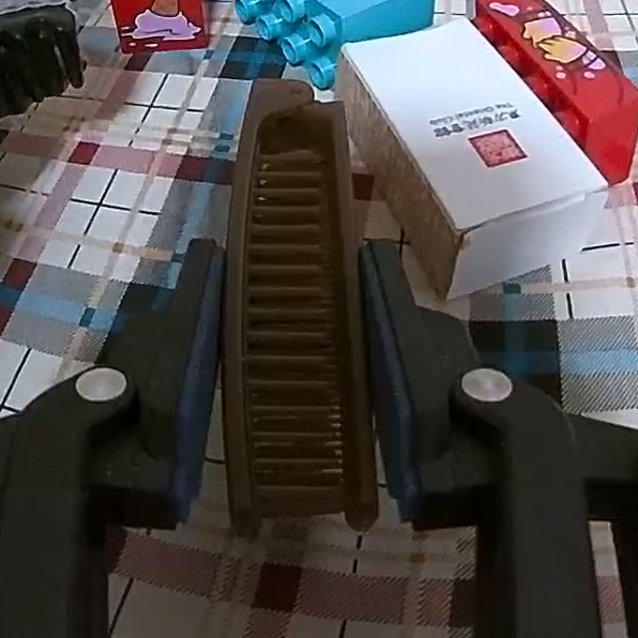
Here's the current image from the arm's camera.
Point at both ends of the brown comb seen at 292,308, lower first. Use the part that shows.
298,533 and 287,80
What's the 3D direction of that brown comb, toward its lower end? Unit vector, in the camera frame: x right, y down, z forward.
(0.05, 0.88, -0.48)
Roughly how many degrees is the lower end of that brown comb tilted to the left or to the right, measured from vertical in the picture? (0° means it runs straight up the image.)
1° to the right
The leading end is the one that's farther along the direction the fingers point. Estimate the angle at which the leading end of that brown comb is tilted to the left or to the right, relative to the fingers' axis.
1° to the left
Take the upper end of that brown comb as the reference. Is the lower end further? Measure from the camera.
Nope
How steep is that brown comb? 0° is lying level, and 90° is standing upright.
5°
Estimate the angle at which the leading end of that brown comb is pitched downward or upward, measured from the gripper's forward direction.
26° upward
